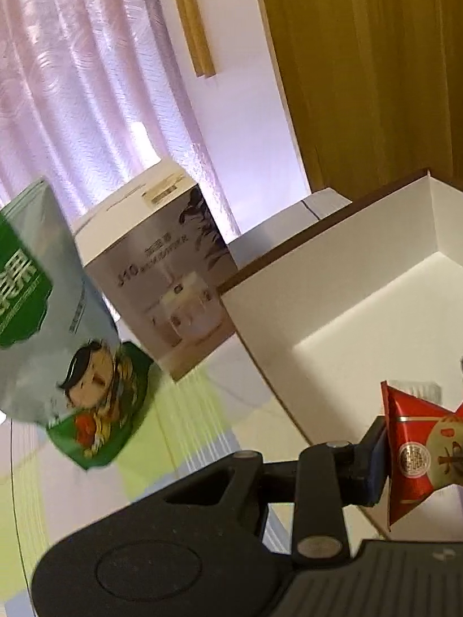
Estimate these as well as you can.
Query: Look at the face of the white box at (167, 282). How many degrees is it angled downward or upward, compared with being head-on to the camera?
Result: 25 degrees downward
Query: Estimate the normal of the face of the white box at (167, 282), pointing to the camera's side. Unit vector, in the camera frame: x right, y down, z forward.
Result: x=0.42, y=0.45, z=-0.79
